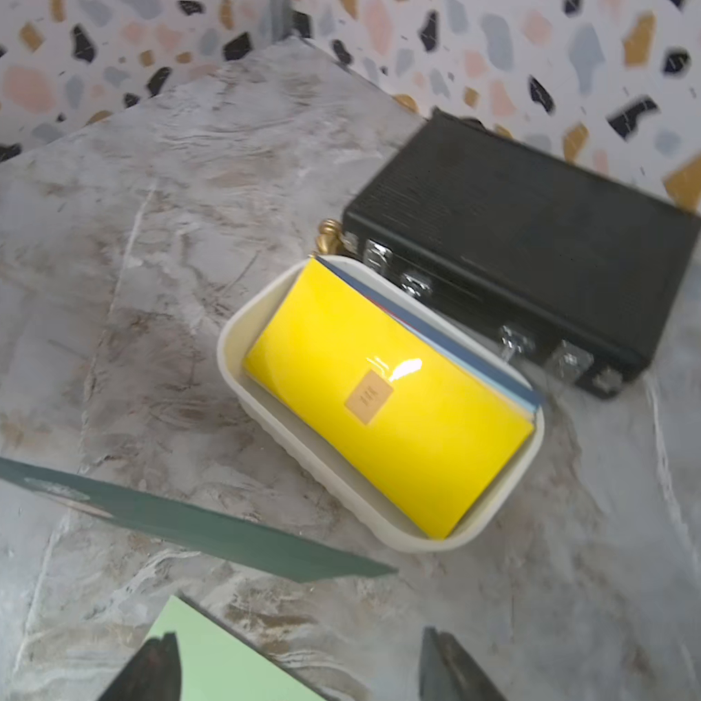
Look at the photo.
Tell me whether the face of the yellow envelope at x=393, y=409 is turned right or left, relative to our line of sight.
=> left
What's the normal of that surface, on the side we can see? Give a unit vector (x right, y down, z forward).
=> x=-0.28, y=-0.11, z=-0.95
